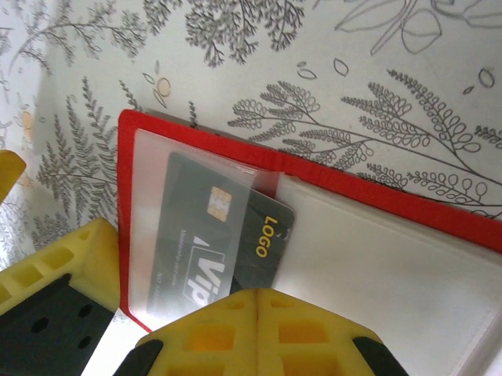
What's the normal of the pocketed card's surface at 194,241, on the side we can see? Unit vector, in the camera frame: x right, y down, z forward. (-0.56, 0.21, -0.80)
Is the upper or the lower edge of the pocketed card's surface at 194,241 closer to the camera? upper
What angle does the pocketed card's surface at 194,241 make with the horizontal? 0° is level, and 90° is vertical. 2°
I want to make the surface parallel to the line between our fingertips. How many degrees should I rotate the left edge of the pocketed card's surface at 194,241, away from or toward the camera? turn it 34° toward the camera
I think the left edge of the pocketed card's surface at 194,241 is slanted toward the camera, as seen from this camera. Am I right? no
